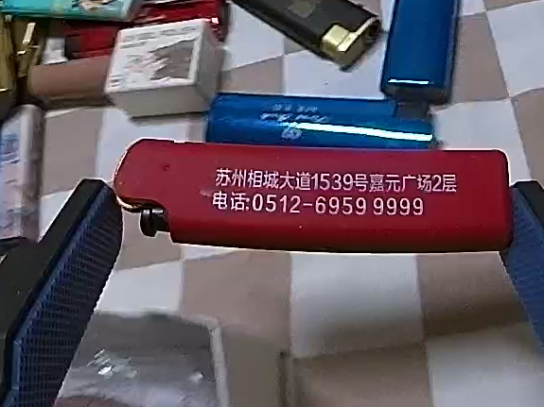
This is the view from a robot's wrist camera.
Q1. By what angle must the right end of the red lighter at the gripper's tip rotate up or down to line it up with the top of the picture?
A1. turn it 2° up

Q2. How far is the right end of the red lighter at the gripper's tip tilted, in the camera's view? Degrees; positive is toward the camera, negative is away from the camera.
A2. 2

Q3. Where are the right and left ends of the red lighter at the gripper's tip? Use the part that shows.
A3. (515, 202) and (111, 186)

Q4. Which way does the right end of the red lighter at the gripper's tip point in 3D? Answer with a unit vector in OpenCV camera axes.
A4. x=0.99, y=0.05, z=-0.10

